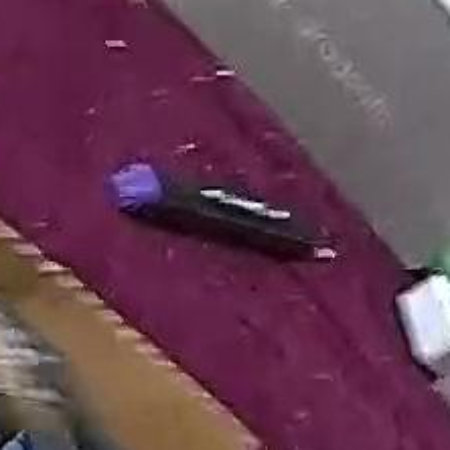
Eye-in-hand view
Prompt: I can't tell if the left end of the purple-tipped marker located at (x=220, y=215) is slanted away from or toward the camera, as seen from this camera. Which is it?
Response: toward the camera

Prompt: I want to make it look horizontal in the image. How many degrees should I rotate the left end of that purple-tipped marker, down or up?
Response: turn it down by 17 deg

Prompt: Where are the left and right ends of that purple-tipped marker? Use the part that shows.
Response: (x=106, y=181) and (x=334, y=250)

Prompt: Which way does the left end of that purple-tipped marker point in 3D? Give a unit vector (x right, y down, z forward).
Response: (-0.46, -0.13, -0.88)

